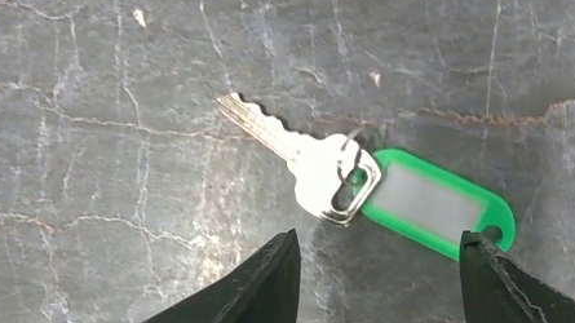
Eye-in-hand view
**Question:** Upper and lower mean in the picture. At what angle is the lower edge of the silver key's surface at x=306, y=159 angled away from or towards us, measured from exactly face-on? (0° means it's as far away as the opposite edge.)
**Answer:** 0 degrees

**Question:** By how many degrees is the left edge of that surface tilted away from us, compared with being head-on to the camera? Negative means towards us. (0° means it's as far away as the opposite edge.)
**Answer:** 14

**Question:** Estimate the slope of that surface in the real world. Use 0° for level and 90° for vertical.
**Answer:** 3 degrees

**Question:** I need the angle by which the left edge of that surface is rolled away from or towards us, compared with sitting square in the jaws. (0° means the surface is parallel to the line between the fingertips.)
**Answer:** away by 6 degrees

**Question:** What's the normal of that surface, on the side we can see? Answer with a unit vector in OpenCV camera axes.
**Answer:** [-0.27, 0.00, -0.96]

